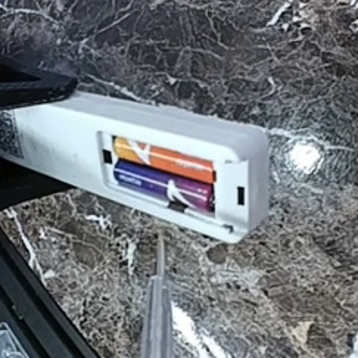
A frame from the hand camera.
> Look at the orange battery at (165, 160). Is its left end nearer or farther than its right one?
Farther.
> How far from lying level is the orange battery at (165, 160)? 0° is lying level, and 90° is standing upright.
4 degrees.
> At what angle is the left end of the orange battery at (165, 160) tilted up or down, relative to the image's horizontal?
Up by 16 degrees.
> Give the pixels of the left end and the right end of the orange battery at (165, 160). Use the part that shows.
(113, 145) and (216, 174)
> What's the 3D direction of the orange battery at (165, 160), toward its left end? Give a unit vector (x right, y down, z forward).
x=-0.82, y=-0.25, z=0.52
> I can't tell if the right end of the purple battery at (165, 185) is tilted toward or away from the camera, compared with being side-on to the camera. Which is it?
Toward the camera.
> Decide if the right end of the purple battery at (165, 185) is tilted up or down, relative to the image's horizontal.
Down.
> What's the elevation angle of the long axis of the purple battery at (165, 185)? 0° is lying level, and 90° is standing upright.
3 degrees.
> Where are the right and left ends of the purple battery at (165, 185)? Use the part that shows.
(216, 201) and (114, 170)
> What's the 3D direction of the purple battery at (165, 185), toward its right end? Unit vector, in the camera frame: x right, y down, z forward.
x=0.82, y=0.24, z=-0.53
